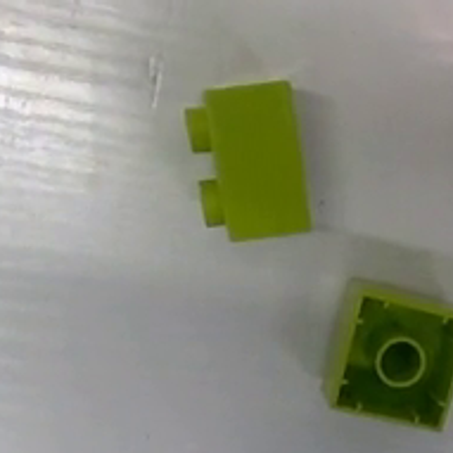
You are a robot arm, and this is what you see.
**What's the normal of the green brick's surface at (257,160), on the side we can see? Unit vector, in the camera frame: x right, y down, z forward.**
(0.00, 0.07, -1.00)

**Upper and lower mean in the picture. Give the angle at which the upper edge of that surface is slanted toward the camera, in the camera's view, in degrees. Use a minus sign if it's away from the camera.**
0

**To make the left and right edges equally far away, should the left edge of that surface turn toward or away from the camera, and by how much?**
turn it away from the camera by 2°

